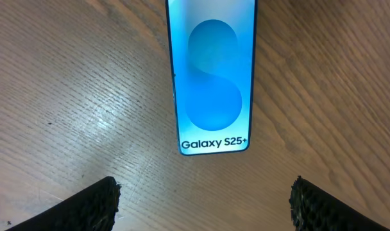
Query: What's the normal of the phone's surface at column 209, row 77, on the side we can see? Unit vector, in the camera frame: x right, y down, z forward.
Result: [0.07, 0.37, -0.93]
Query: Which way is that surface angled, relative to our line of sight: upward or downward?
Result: Down.
